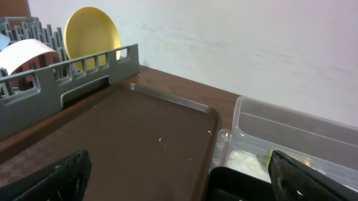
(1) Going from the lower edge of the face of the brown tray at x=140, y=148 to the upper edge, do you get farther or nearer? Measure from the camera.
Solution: Farther
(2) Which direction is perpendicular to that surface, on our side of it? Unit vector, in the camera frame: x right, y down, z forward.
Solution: (0.16, -0.86, -0.49)
